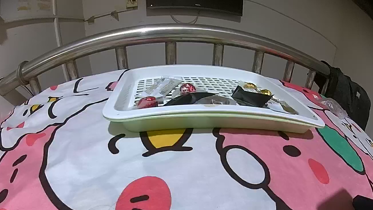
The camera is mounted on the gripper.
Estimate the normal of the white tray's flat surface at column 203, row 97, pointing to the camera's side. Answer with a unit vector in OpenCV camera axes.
x=-0.01, y=-0.95, z=-0.32
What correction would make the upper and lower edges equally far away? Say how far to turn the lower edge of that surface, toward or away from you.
turn it 74° away from me
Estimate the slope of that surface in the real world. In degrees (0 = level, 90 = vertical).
6°
